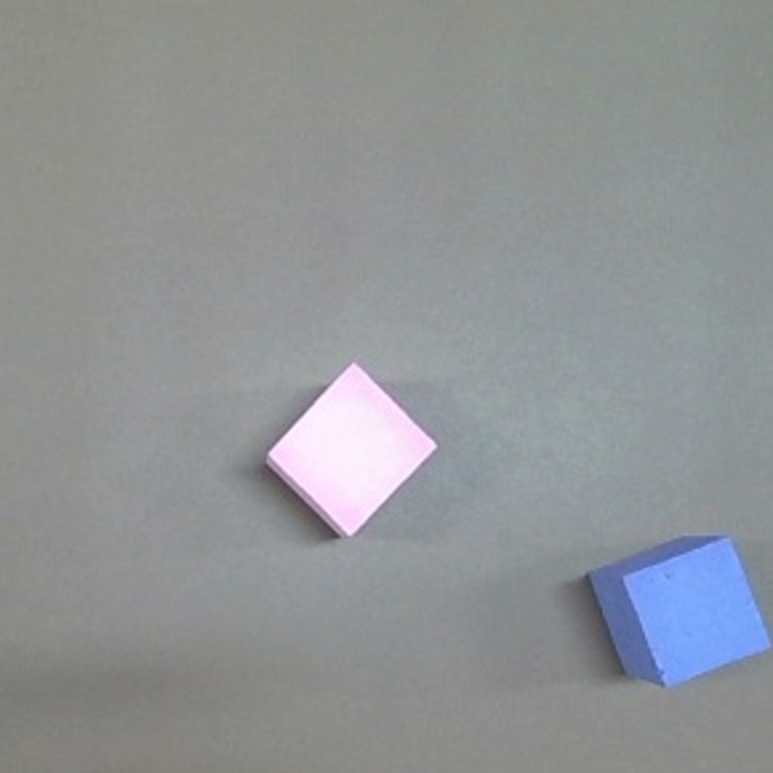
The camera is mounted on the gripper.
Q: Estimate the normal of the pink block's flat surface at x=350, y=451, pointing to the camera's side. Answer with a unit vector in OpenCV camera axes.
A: (0.10, -0.12, -0.99)
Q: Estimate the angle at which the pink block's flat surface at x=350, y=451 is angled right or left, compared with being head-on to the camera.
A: Right by 4°
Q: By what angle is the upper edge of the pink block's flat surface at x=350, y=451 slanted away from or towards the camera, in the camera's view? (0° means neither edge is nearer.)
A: Away from the camera by 4°
